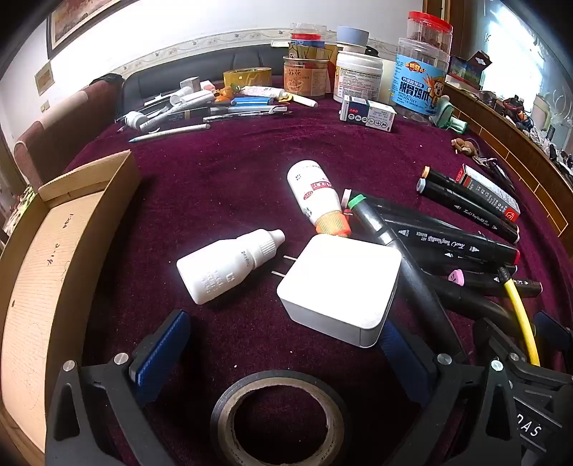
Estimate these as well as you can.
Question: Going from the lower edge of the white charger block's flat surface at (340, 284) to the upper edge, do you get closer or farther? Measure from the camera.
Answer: farther

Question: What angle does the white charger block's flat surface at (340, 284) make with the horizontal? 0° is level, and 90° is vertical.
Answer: 13 degrees

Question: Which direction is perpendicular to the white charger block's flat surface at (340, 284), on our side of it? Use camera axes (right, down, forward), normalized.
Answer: x=-0.20, y=-0.68, z=-0.70

